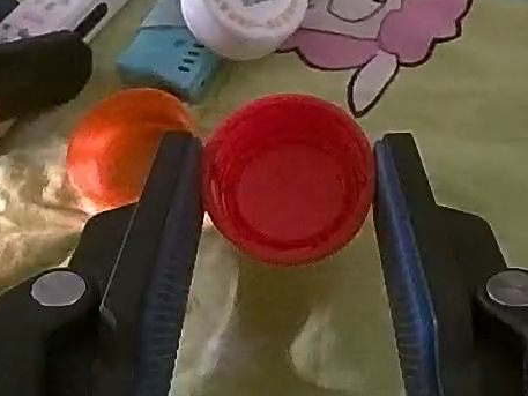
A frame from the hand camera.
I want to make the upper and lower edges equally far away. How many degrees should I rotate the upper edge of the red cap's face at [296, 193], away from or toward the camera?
Turn it toward the camera by 8 degrees
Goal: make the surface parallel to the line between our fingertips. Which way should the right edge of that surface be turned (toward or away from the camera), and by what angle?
Turn it away from the camera by 11 degrees
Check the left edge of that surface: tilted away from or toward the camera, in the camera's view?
Away
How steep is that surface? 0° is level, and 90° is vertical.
20 degrees
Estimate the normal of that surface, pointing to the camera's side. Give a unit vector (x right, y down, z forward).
(-0.22, -0.13, -0.97)
